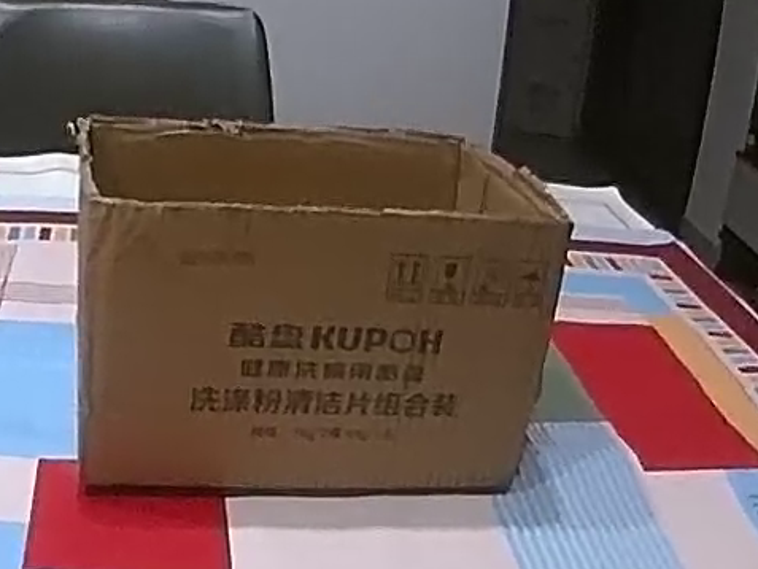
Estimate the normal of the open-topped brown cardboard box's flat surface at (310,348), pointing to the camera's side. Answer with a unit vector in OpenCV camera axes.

x=0.25, y=0.42, z=-0.87

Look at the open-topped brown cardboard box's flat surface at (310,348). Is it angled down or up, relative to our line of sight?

Down.

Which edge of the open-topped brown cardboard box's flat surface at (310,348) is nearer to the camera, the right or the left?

The left edge.

